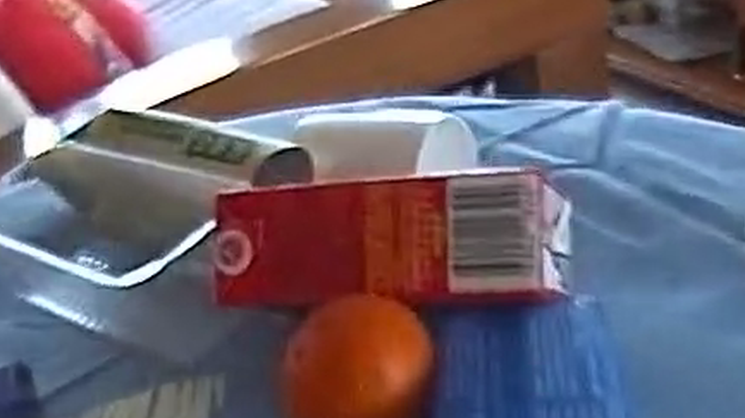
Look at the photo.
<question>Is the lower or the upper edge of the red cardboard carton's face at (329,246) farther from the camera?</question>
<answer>upper</answer>
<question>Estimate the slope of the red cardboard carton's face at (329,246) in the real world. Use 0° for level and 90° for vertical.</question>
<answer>49°</answer>
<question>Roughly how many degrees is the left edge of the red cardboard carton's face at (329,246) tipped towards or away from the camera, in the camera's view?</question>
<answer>26° away</answer>
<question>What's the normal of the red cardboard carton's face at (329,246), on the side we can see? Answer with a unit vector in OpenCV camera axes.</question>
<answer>[-0.40, -0.17, -0.90]</answer>
